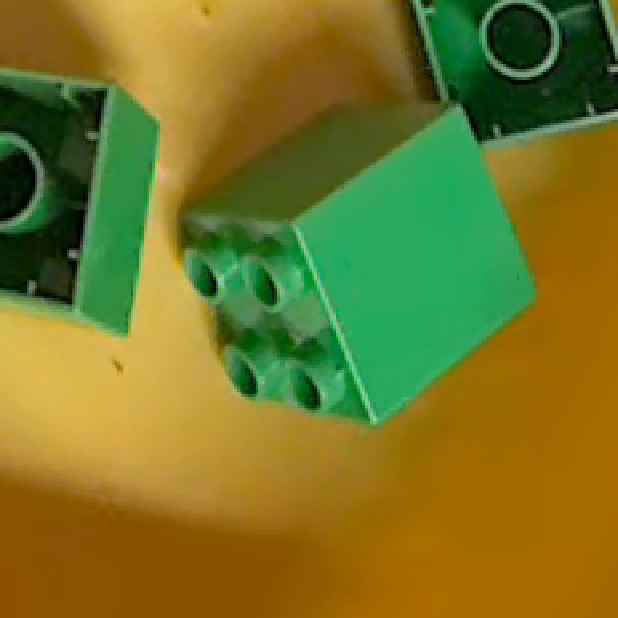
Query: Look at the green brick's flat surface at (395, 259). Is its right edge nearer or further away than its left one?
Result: Further away
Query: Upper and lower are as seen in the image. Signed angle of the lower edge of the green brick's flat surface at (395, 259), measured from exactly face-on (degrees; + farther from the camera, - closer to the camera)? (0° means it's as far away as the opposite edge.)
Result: 2
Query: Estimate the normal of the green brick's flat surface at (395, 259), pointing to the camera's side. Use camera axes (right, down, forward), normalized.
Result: [0.59, 0.05, -0.81]
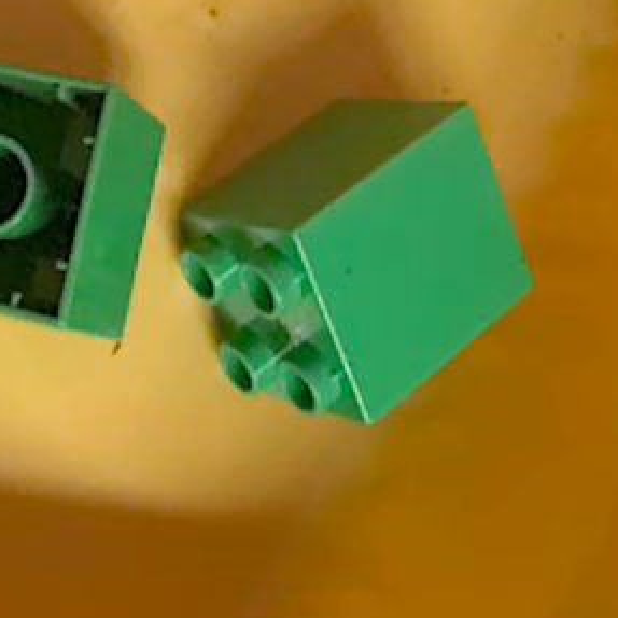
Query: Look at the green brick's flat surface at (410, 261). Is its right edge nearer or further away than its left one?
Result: Further away
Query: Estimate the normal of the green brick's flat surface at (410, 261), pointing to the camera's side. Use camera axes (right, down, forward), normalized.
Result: [0.59, 0.11, -0.80]
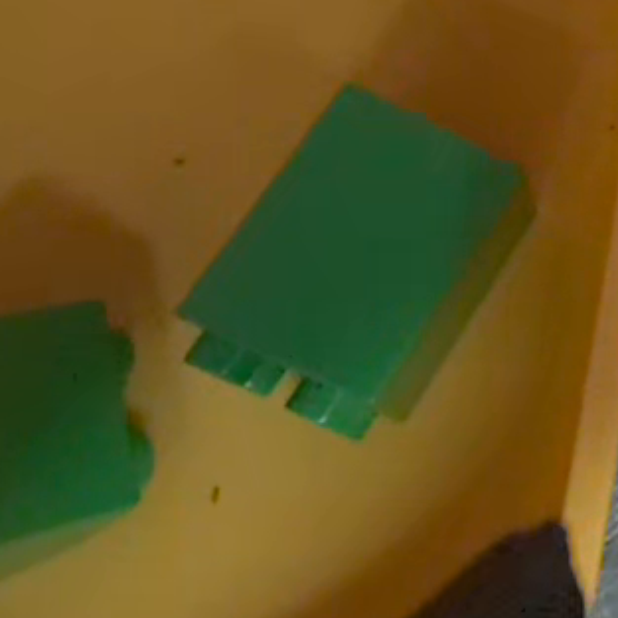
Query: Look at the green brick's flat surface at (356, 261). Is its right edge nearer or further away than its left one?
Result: Nearer
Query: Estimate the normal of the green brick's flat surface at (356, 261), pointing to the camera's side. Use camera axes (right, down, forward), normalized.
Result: [-0.21, -0.16, -0.97]
